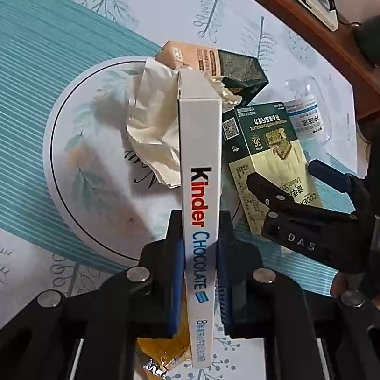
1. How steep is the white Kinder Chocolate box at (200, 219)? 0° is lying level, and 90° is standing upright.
36 degrees
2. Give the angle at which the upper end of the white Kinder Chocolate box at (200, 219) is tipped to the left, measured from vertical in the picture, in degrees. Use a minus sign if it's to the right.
0
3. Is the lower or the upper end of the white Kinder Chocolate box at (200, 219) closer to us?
Upper
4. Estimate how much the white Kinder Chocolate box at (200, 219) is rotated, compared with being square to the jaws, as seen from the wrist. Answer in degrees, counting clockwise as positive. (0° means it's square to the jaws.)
-1
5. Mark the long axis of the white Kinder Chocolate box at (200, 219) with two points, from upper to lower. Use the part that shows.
(199, 69) and (200, 368)
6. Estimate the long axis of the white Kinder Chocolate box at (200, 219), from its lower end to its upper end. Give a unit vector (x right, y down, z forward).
x=-0.02, y=-0.86, z=-0.51
